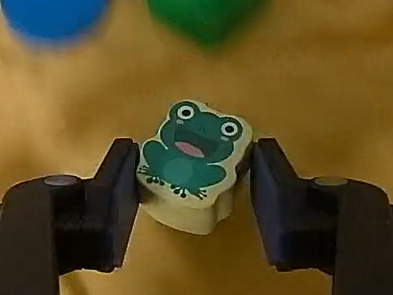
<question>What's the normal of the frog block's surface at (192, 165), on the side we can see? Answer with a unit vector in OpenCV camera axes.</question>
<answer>(-0.04, -0.45, -0.89)</answer>
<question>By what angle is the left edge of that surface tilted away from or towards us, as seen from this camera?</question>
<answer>away from us by 3 degrees</answer>
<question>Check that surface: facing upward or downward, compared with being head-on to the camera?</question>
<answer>upward</answer>
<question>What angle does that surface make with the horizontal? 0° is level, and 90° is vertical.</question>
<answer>5 degrees</answer>
